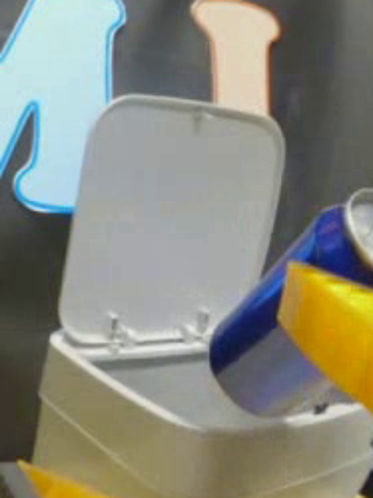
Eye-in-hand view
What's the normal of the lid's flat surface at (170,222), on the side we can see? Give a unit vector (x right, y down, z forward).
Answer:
(0.63, 0.26, -0.74)
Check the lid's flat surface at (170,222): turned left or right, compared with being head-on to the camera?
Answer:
Right.
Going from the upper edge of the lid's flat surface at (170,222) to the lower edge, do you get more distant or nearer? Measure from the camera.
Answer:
More distant.
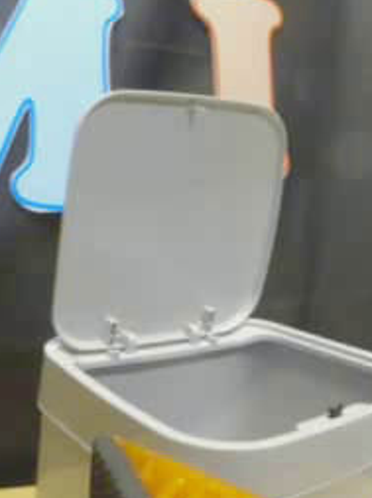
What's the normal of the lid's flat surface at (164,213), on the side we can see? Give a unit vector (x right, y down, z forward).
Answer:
(0.62, 0.26, -0.74)
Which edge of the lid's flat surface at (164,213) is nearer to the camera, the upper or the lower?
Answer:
The upper edge.
